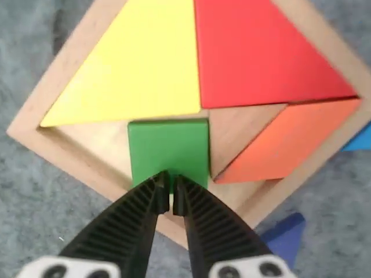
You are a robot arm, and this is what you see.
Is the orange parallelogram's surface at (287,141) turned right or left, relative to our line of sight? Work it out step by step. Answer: Normal (right, down, forward): (0.09, 0.36, -0.93)
Result: Right
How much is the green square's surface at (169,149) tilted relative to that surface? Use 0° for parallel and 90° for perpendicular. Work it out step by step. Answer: Normal (right, down, forward): (0.05, 0.38, -0.92)
Other normal: (0.09, 0.36, -0.93)
Result: 2 degrees
